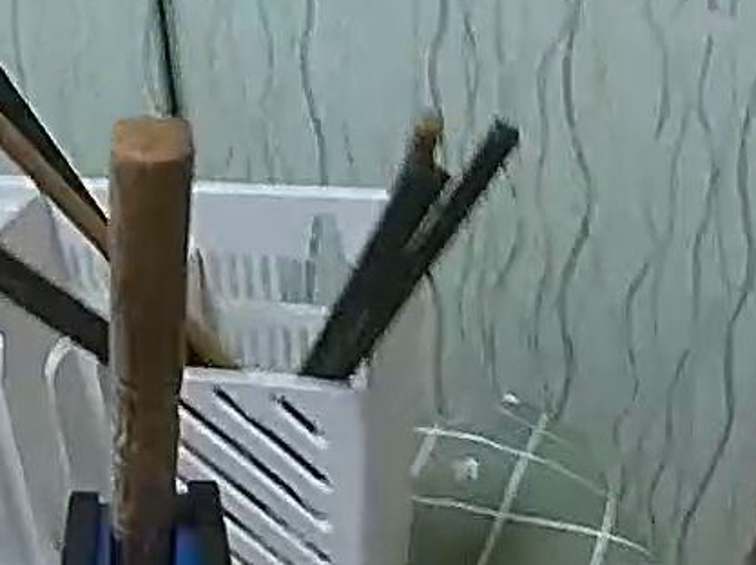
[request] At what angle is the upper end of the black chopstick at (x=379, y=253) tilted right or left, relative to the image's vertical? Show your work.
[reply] Ends: upper (x=447, y=125); lower (x=310, y=380)
Result: 28 deg right
